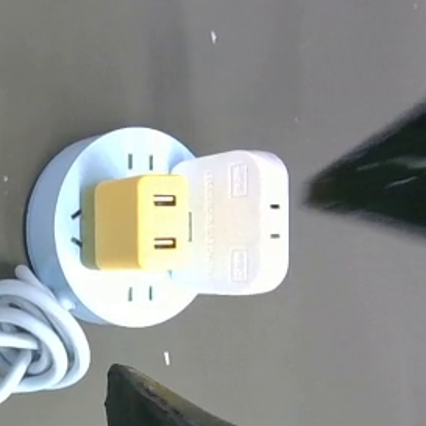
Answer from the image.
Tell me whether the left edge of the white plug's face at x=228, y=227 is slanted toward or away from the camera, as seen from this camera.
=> Away
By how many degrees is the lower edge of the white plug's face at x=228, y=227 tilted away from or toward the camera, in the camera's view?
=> 1 deg toward
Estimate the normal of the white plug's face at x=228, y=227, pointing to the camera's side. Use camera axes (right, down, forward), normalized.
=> (-0.49, -0.03, -0.87)
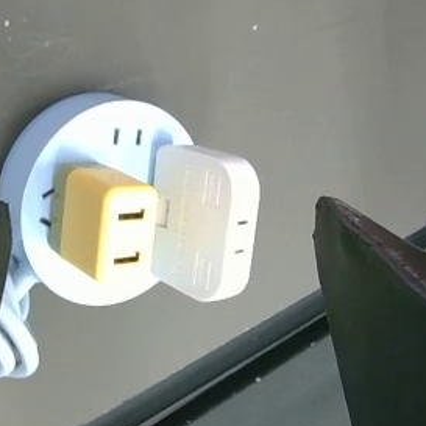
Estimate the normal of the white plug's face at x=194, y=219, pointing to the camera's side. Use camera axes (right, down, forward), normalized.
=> (-0.69, 0.07, -0.72)
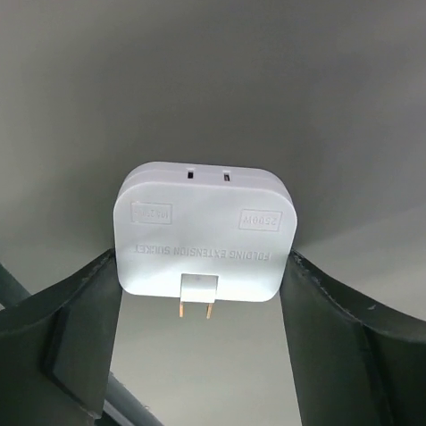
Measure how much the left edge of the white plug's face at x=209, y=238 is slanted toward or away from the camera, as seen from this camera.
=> 1 deg toward
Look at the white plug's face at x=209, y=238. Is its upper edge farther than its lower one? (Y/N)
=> N
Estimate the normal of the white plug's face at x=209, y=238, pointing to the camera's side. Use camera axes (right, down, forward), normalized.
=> (0.02, 0.57, -0.82)
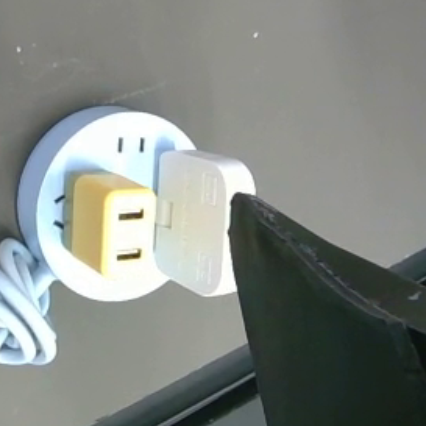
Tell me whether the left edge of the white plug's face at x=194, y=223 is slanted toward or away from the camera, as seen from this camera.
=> Away
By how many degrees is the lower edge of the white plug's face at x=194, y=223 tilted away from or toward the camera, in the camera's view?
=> 7 deg away
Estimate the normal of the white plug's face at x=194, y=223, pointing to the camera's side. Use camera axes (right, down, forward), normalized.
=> (-0.74, 0.07, -0.67)
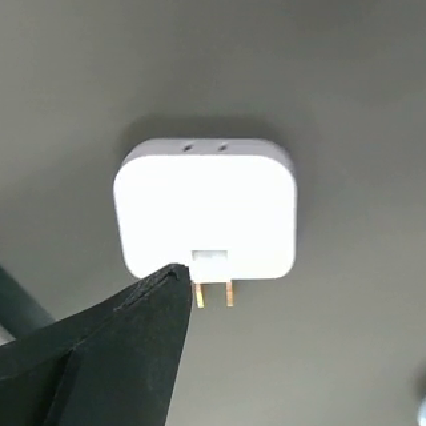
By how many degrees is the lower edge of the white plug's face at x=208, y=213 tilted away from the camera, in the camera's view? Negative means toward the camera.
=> 31
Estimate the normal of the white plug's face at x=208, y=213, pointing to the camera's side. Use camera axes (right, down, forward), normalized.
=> (-0.08, 0.52, -0.85)
